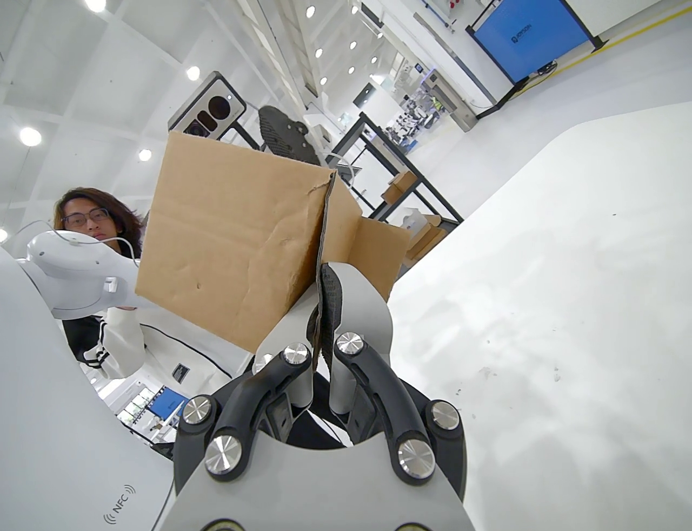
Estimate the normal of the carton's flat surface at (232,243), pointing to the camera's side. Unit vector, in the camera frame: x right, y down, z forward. [-0.20, 0.00, -0.98]
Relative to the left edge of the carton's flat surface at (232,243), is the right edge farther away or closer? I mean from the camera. Closer.
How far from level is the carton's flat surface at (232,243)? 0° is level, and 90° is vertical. 71 deg.
